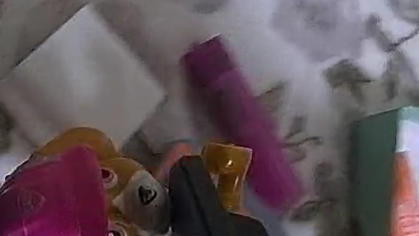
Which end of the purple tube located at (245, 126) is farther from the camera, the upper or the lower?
lower
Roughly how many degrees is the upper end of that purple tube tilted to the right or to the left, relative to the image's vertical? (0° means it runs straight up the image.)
31 degrees left
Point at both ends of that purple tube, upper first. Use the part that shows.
(195, 45) and (293, 207)
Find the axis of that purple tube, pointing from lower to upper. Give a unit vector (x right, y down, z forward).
[-0.52, -0.83, -0.18]
